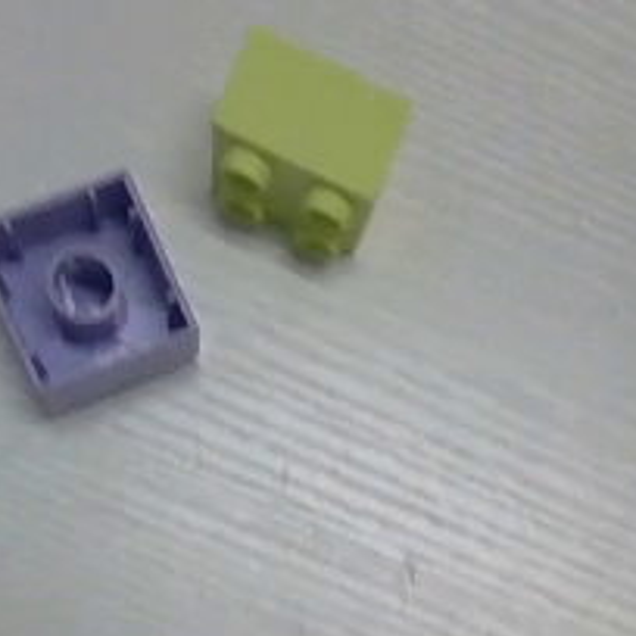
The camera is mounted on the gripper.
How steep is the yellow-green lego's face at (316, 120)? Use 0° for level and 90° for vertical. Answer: 3°
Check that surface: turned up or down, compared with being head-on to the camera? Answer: up
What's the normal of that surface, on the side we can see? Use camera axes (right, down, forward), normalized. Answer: [0.06, -0.21, -0.98]
